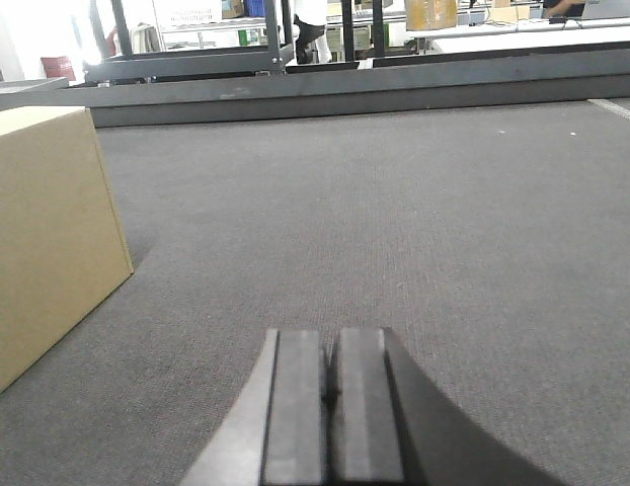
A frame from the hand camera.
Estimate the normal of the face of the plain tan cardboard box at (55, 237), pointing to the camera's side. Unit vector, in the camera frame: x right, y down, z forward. (0.96, -0.01, -0.27)
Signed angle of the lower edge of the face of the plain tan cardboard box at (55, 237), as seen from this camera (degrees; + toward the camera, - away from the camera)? 1
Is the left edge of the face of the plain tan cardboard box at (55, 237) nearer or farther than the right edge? nearer
